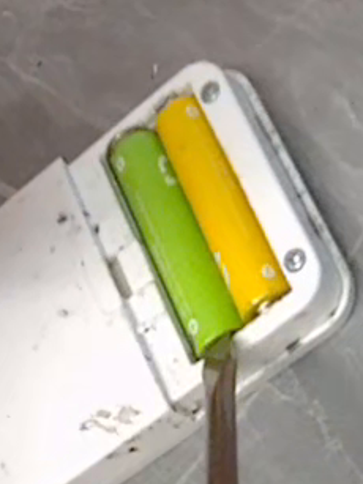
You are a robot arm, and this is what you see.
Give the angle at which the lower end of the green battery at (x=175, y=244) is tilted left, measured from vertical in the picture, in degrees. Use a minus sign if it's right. -24
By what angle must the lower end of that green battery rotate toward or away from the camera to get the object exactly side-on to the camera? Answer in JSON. {"turn": "away", "degrees": 32}
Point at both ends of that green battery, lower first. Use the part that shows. (x=224, y=351) and (x=124, y=132)
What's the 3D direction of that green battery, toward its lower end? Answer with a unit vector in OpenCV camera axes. (0.37, 0.76, -0.53)
